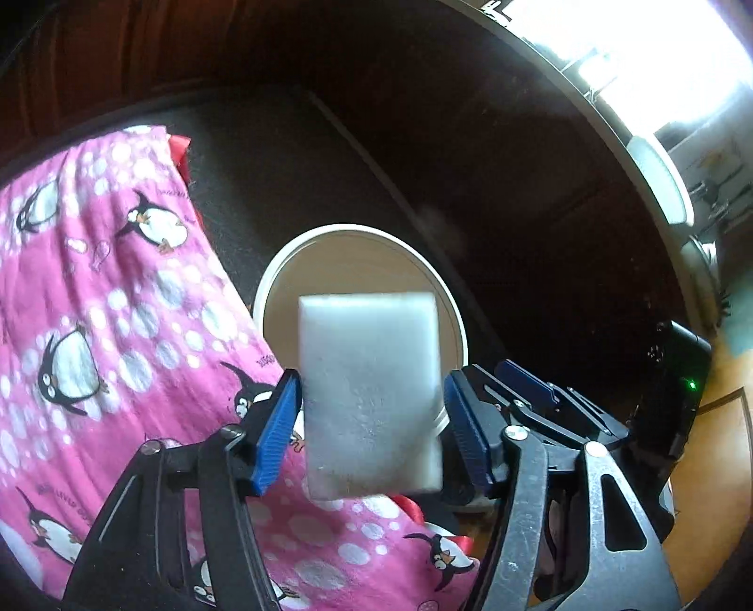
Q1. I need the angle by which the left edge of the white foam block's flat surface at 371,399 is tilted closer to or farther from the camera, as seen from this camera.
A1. 0 deg

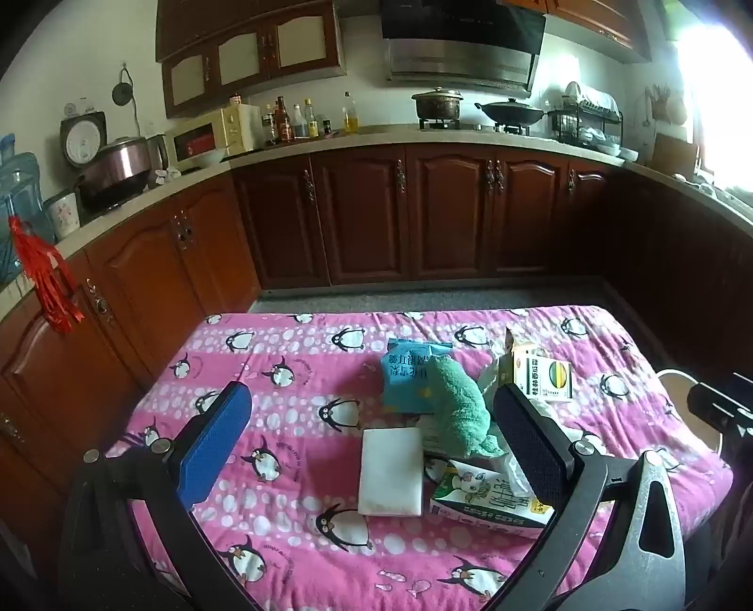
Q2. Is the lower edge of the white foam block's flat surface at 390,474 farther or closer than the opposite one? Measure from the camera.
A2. closer

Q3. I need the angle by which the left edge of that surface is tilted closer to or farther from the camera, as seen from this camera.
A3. farther by 10 deg

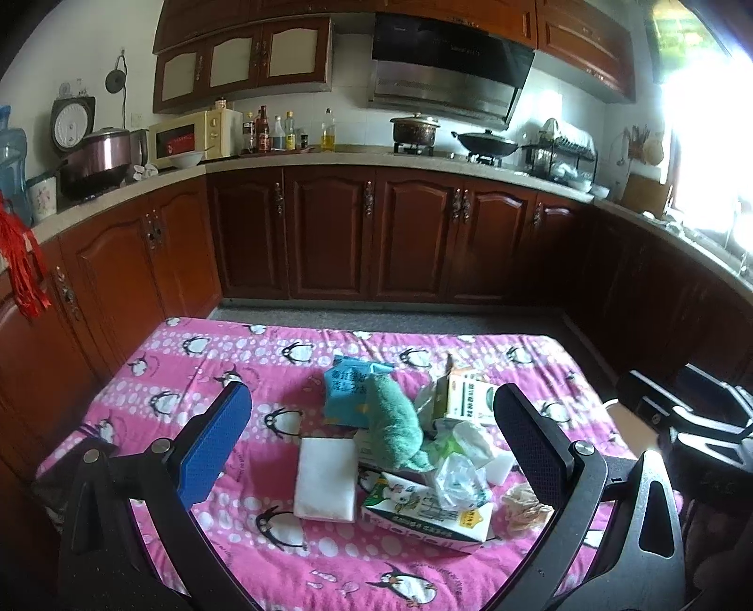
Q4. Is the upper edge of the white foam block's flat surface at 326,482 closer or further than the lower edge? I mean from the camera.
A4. further

